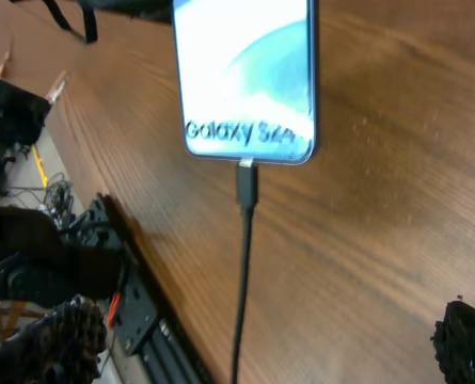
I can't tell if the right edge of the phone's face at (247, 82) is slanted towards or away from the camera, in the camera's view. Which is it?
towards

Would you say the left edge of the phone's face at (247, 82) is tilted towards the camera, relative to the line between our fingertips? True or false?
false

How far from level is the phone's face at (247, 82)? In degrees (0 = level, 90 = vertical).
27 degrees

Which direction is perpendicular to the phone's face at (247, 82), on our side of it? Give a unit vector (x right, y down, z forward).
[-0.61, 0.22, -0.76]

